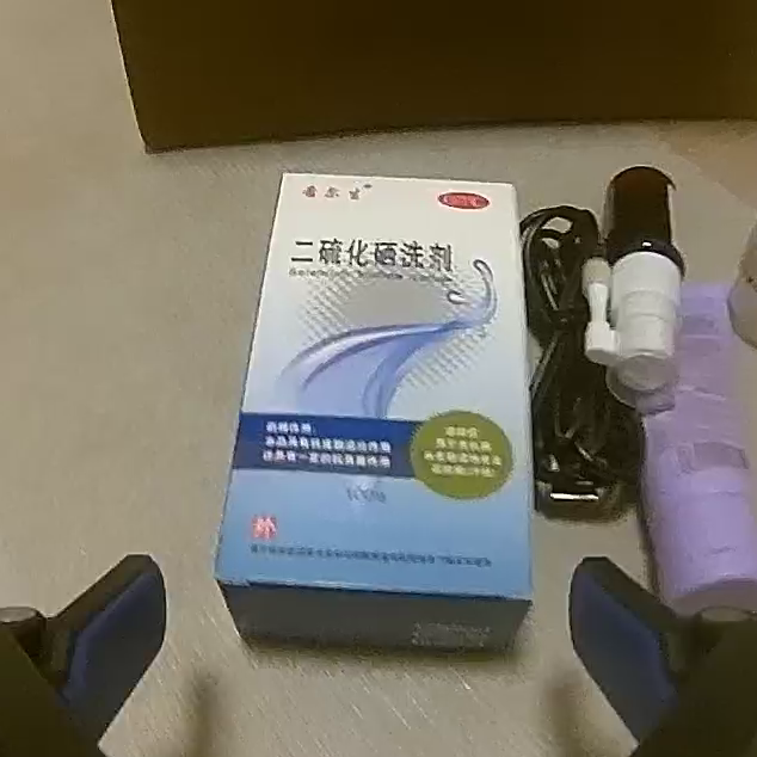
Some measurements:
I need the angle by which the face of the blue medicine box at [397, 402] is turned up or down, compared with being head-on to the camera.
Up by 33 deg

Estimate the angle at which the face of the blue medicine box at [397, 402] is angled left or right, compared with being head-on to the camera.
Right by 2 deg

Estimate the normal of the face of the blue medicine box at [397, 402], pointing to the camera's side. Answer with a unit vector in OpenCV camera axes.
[0.02, -0.57, -0.82]

